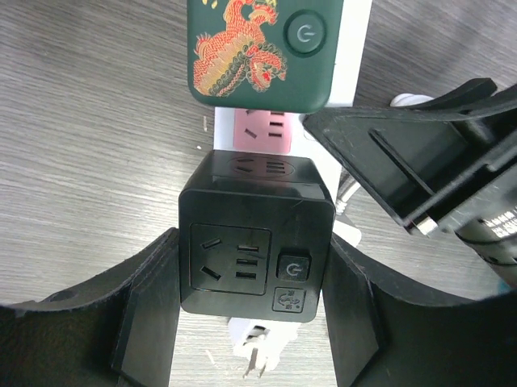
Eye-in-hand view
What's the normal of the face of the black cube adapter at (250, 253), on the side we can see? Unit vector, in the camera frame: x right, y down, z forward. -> (-0.02, 0.32, -0.95)
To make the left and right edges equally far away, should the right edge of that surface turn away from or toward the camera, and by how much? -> Turn it away from the camera by 3 deg.
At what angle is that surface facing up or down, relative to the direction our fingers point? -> Up by 31 deg.
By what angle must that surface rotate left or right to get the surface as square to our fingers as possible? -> Turn it right by 2 deg.
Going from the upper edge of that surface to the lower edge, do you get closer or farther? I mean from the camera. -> Farther.
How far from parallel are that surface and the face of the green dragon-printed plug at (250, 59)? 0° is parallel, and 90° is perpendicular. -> 6 deg.
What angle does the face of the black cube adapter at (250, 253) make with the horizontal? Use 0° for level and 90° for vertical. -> 17 deg.
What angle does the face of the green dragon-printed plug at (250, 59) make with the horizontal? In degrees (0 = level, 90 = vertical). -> 12 deg.
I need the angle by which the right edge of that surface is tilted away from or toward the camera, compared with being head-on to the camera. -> Away by 1 deg.
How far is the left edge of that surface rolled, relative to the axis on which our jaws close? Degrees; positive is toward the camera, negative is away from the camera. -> 2
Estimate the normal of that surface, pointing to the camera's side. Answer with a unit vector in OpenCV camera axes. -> (0.04, 0.40, -0.92)
